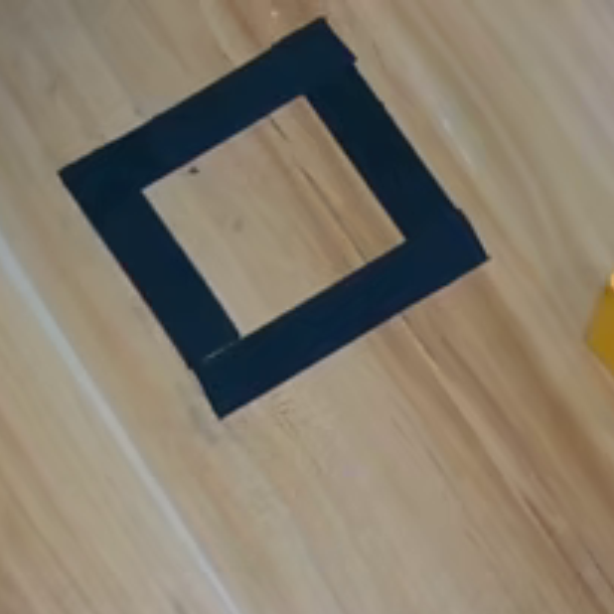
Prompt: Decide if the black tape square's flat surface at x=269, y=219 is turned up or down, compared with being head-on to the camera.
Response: Up

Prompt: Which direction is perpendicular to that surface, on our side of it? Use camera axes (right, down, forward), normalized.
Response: (-0.07, -0.44, -0.89)

